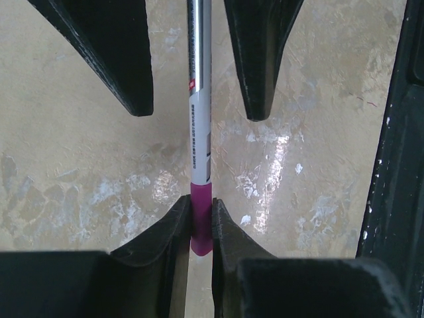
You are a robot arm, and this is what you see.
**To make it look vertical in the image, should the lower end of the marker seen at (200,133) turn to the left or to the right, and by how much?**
Turn it 1° to the left

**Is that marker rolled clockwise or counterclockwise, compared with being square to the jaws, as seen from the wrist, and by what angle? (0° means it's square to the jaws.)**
1° counterclockwise

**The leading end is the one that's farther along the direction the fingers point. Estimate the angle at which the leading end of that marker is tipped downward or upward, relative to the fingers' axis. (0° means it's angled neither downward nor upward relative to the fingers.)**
59° upward

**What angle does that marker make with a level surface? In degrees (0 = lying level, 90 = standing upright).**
25°

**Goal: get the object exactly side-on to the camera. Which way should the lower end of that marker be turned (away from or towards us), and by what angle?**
Turn it 14° towards us

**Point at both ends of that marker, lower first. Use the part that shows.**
(203,255) and (197,0)

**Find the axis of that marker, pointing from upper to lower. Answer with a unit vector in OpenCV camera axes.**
[0.01, 0.96, 0.29]

